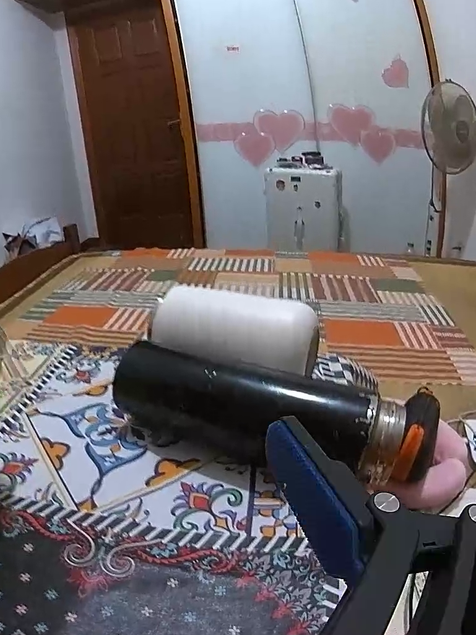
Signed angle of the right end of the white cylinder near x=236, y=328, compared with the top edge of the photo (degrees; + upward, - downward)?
-10

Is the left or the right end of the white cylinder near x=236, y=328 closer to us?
right

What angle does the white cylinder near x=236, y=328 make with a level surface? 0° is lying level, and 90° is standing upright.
0°

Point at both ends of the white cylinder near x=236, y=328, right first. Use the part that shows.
x=319, y=343 and x=153, y=313

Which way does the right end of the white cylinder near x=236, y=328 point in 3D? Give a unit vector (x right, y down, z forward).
(0.94, 0.15, -0.29)

